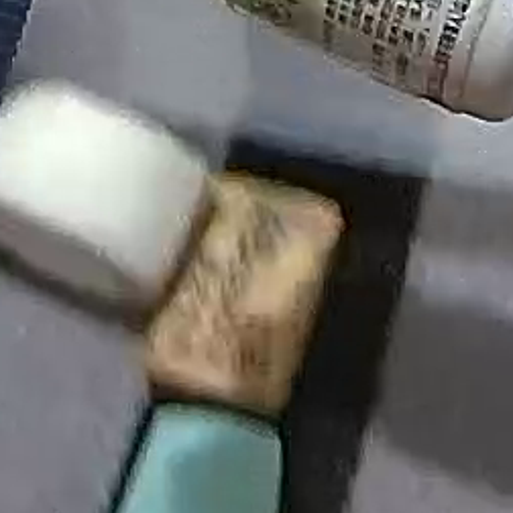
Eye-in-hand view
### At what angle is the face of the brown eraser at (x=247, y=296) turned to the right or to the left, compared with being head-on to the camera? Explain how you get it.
Normal (right, down, forward): [-0.10, -0.32, -0.94]
Result: Left by 6°

